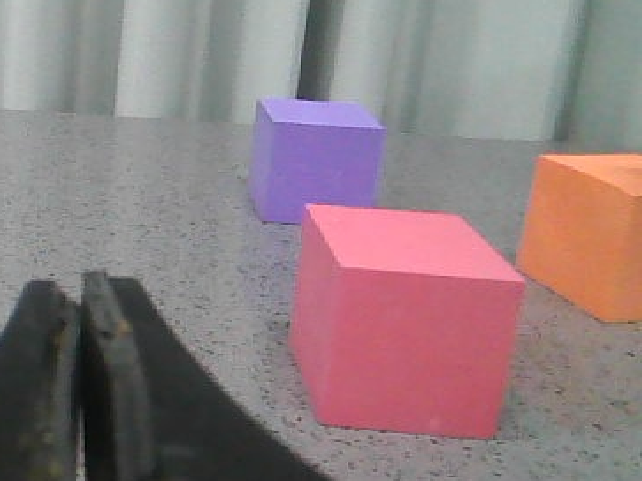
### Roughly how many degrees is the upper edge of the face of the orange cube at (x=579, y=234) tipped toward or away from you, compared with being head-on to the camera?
6 deg toward me

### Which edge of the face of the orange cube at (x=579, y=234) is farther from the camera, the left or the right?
the left edge

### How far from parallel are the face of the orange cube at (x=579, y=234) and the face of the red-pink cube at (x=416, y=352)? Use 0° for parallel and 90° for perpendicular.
73 deg

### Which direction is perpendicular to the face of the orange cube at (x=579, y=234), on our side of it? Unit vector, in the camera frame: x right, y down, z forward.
x=-0.88, y=0.06, z=-0.47

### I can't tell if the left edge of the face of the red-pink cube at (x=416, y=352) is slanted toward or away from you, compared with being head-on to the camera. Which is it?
toward me

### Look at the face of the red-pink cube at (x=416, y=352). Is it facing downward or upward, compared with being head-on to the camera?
downward

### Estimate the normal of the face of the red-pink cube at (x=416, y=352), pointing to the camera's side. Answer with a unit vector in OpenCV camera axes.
x=0.17, y=0.38, z=-0.91

